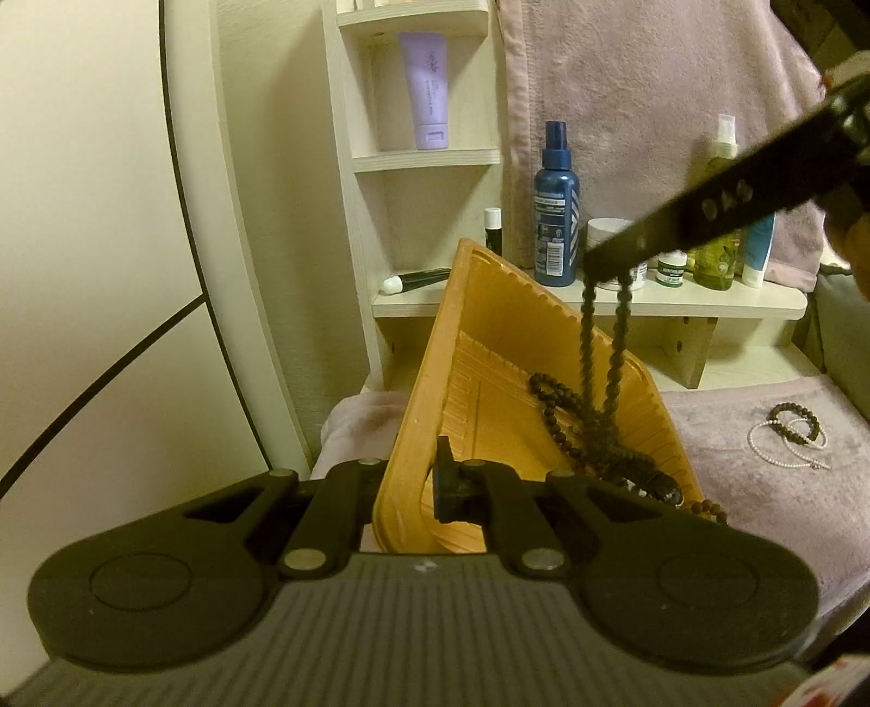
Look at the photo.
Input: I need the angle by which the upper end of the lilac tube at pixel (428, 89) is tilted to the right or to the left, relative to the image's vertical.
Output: 5 degrees left
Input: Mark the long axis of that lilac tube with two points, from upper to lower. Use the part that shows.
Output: (422, 30) and (433, 149)
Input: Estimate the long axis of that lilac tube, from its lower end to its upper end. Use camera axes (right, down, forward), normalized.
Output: [-0.08, -0.88, -0.47]
